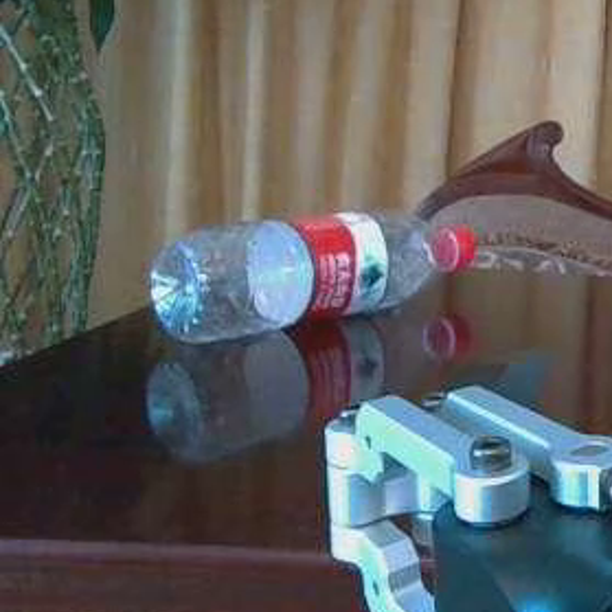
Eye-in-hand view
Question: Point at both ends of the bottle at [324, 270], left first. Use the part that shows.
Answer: [151, 295] and [474, 248]

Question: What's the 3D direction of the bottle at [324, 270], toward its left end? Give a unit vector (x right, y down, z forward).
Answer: [-0.83, 0.13, -0.54]

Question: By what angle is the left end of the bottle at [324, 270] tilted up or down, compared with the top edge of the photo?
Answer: Down by 8°

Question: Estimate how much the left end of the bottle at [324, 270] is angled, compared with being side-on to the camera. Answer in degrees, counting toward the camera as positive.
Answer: 35

